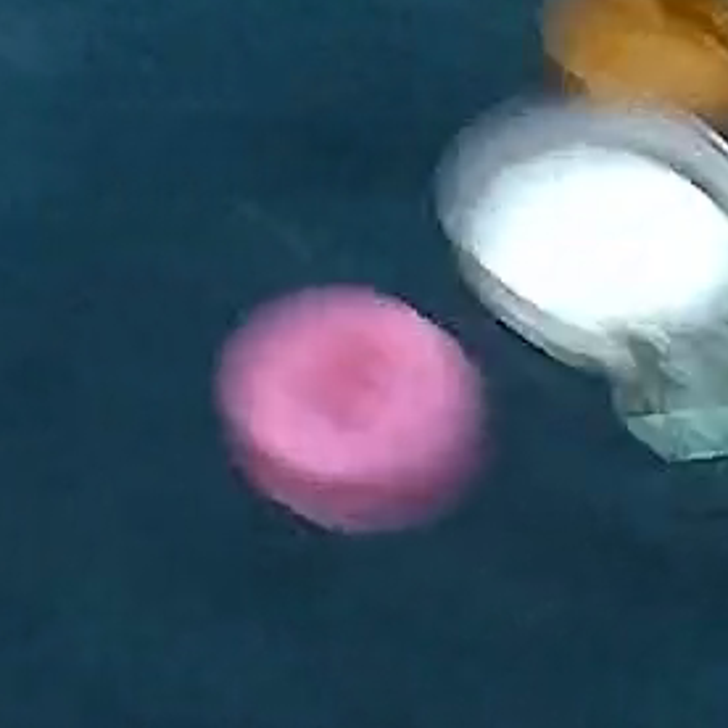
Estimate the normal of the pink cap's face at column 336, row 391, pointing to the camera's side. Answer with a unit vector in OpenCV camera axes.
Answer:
x=-0.25, y=-0.57, z=-0.78
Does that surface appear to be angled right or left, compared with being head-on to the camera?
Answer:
Left
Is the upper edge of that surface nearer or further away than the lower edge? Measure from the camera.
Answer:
Further away
